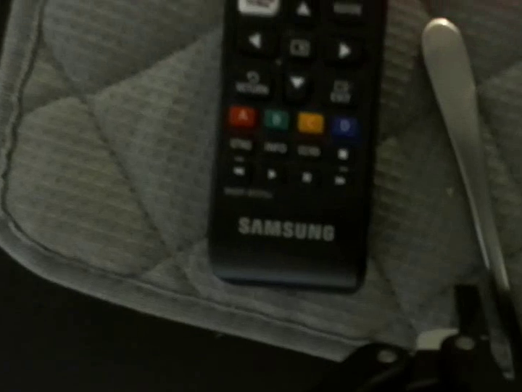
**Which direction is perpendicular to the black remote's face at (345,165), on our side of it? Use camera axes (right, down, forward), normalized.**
(-0.24, -0.06, -0.97)

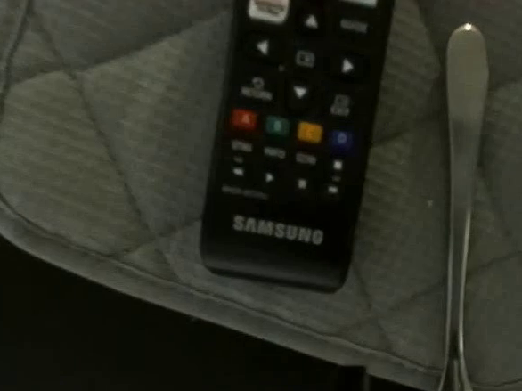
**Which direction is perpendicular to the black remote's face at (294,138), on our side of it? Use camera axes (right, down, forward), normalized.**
(-0.09, -0.01, -1.00)

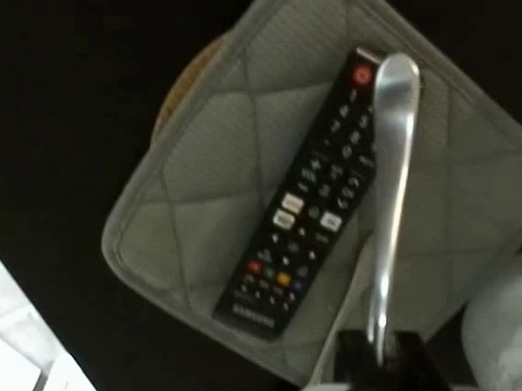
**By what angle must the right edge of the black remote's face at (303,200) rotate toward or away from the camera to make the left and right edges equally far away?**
turn it 6° toward the camera

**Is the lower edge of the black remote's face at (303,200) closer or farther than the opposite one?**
farther

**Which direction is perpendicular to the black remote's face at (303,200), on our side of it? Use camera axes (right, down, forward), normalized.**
(0.05, 0.28, -0.96)

